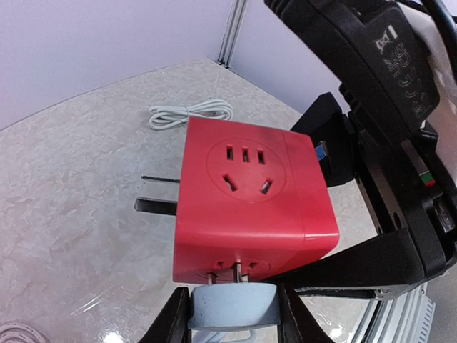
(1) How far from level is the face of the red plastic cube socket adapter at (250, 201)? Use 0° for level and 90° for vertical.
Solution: 5°.
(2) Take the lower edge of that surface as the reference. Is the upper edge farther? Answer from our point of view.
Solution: Yes.
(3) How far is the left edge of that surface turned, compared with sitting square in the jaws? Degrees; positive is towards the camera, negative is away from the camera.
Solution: 12
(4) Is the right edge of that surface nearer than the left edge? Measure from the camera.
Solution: No.
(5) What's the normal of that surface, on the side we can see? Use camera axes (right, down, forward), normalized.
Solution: (0.18, -0.63, -0.76)
